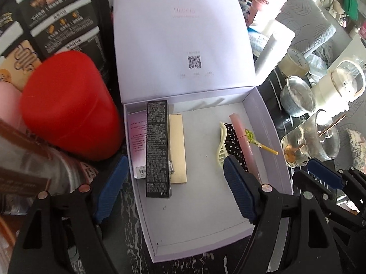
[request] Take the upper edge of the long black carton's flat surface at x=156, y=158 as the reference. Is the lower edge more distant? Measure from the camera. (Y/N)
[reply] N
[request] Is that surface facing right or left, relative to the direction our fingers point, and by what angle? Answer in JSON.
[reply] {"direction": "left", "degrees": 3}
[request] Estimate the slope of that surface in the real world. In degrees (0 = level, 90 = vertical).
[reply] 6°.
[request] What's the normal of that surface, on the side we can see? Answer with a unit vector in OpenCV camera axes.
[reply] [0.03, -0.29, -0.96]
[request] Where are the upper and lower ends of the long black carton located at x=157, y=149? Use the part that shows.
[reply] x=158, y=100 and x=157, y=198
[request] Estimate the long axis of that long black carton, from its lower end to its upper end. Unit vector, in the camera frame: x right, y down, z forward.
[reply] [-0.04, -0.95, 0.30]
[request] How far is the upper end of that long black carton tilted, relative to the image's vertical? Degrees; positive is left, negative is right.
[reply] 0
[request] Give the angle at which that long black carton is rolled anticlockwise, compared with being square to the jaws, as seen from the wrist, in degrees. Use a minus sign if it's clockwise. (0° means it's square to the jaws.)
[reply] 2
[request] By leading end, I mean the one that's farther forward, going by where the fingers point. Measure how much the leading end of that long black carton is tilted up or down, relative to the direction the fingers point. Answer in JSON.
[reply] {"direction": "up", "degrees": 49}
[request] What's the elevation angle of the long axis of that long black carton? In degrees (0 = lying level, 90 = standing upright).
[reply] 1°.
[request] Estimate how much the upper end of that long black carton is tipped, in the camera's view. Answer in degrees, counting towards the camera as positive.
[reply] -14
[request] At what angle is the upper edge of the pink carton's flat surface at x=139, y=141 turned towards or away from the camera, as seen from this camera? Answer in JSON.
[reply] {"direction": "away", "degrees": 19}
